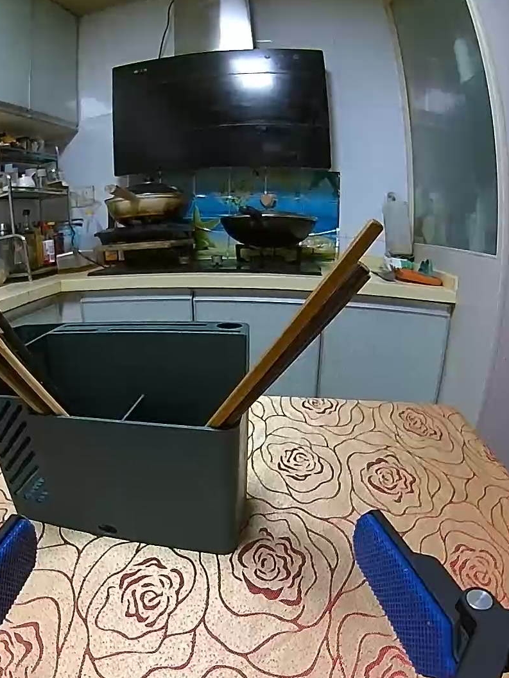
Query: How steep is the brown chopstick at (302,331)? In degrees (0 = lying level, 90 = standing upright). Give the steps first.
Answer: Ends: upper (390,231); lower (212,430)
Axis, lower to upper (right, down, forward): x=0.55, y=-0.68, z=-0.49
Up: x=0.01, y=-0.96, z=-0.26
Result: 52 degrees
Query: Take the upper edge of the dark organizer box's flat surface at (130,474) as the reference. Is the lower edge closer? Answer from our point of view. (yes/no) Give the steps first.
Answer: Normal (right, down, forward): x=-0.10, y=0.29, z=-0.95
Result: no
